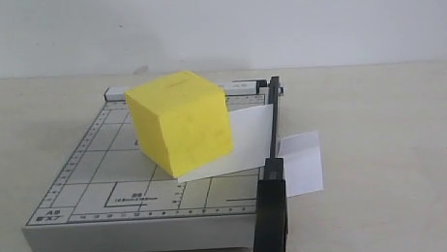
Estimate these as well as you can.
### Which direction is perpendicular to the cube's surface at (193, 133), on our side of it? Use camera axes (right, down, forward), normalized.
(0.55, 0.34, -0.76)

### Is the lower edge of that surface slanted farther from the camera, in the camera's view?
yes

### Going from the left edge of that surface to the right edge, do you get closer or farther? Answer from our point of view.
farther

